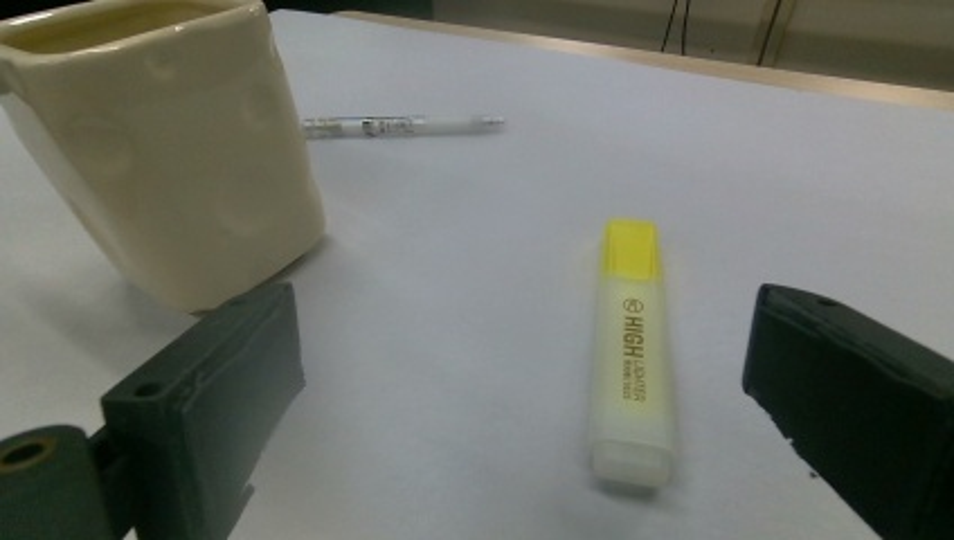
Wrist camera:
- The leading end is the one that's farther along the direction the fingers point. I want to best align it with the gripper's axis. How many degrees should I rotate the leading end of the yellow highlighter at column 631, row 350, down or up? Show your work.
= Ends: upper column 629, row 218; lower column 632, row 493
Axis, lower to upper (right, down, forward): [0.22, -0.65, 0.73]
Fingers: [-0.01, -0.30, 0.96]
Result: Turn it 25° down
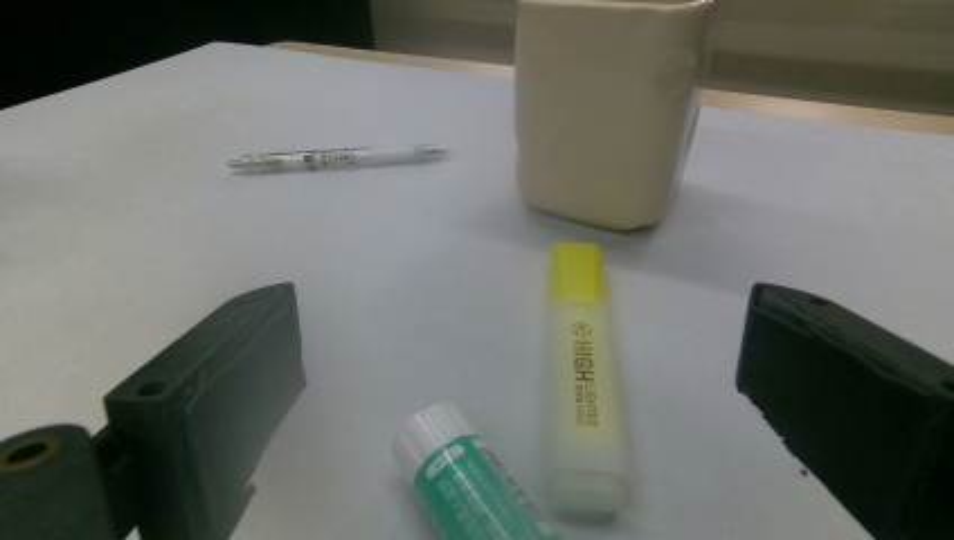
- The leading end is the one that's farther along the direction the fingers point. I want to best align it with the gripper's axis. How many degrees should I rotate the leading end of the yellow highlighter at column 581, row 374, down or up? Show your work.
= Ends: upper column 571, row 243; lower column 593, row 520
Axis, lower to upper (right, down, forward): [0.10, -0.63, 0.77]
Fingers: [-0.01, -0.30, 0.96]
Result: Turn it 22° down
